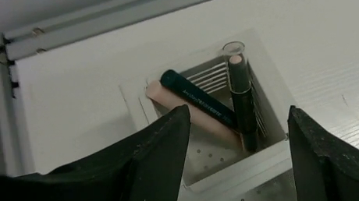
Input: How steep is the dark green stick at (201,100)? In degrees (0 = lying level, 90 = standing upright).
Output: 35 degrees
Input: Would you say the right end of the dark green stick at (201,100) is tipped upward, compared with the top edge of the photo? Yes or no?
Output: no
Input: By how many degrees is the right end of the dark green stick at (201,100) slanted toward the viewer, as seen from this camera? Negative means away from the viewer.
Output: -22
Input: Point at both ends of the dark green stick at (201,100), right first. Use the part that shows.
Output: (240,125) and (162,74)
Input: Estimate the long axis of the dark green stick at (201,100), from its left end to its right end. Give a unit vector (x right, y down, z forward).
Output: [0.79, 0.52, 0.32]
